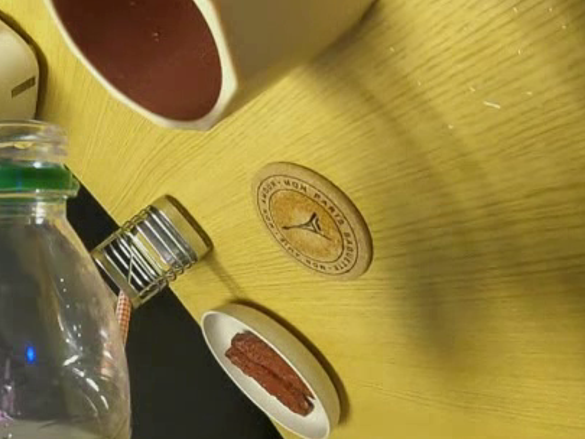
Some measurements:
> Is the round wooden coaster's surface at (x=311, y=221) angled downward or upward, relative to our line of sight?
downward
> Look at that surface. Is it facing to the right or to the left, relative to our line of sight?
to the left
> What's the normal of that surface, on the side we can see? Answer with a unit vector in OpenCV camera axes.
x=-0.63, y=0.56, z=-0.53
